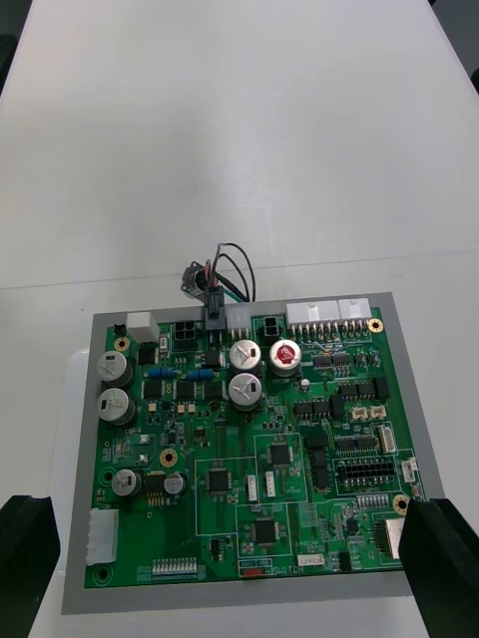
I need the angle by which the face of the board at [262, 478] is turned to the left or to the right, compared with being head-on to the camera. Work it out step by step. Normal (right, down, forward): (-0.05, -0.43, -0.90)
Result: 0 degrees
